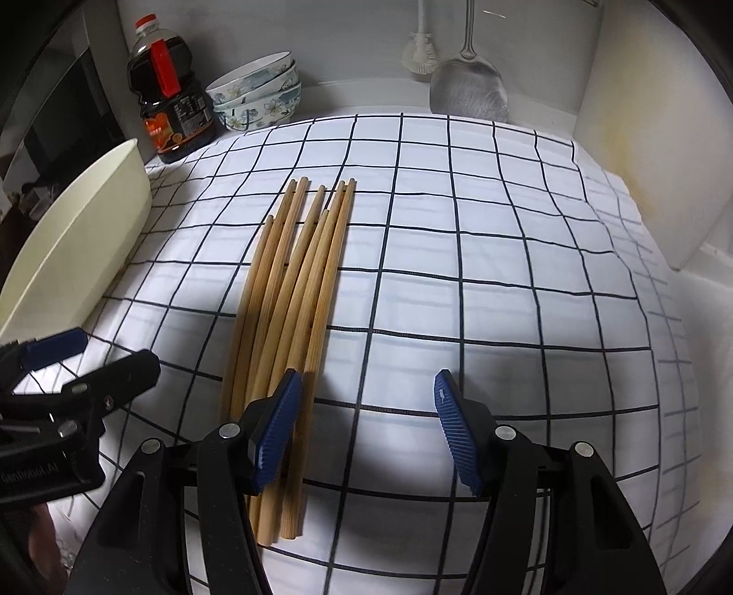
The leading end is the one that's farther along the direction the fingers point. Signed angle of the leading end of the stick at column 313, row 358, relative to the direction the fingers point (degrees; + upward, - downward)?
45
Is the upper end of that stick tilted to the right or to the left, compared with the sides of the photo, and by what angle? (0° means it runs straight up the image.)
10 degrees right
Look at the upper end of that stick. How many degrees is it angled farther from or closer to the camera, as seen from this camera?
30 degrees farther
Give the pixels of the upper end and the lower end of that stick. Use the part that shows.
column 353, row 178 and column 288, row 538
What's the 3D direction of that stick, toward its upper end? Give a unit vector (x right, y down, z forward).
x=0.10, y=-0.83, z=0.55
